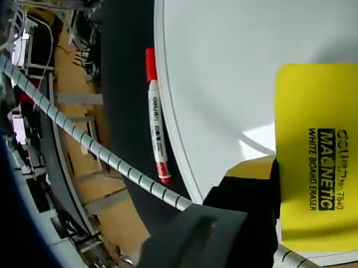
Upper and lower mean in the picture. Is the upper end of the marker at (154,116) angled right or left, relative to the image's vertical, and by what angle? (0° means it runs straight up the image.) Left by 6 degrees
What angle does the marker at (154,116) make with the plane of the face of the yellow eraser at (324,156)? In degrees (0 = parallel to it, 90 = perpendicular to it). 3 degrees
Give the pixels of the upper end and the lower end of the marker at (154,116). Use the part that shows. (153,48) and (167,182)
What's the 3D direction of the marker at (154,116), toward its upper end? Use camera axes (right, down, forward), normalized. x=-0.11, y=-0.98, z=-0.15
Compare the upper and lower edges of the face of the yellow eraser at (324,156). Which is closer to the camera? The upper edge
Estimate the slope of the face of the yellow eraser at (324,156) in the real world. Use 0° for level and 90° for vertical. 6 degrees
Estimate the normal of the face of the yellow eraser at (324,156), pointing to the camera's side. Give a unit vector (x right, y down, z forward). x=-0.61, y=0.13, z=-0.78
